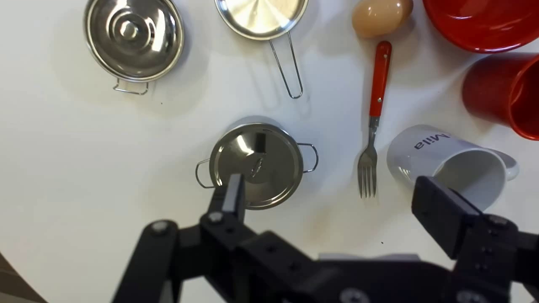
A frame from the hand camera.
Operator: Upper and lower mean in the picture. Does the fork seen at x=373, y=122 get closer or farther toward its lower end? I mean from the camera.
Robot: Farther.
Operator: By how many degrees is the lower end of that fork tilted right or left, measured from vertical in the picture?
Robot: 8° left.
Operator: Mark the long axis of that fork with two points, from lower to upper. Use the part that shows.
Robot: x=363, y=198 and x=385, y=41
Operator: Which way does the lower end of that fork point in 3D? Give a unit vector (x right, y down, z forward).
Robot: [-0.01, 0.93, 0.37]
